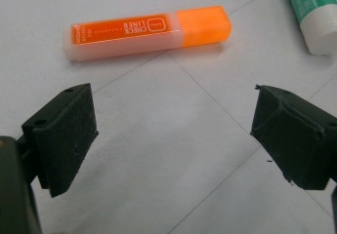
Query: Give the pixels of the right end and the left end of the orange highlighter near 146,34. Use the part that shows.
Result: 230,22 and 62,46
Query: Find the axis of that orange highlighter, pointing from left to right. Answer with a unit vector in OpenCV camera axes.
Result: (0.97, -0.18, 0.15)
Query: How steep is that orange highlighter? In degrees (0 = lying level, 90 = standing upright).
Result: 2 degrees
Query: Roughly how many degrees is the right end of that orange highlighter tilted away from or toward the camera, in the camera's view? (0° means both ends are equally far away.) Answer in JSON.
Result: {"direction": "away", "degrees": 7}
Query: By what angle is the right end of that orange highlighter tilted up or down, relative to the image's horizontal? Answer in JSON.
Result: {"direction": "up", "degrees": 8}
